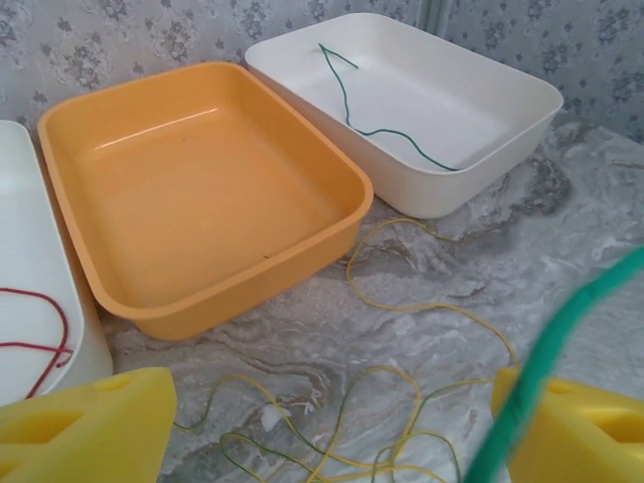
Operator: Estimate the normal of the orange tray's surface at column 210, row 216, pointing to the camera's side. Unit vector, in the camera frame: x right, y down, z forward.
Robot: (0.01, -0.65, -0.76)
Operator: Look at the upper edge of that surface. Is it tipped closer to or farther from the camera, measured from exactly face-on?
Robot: Farther from the camera
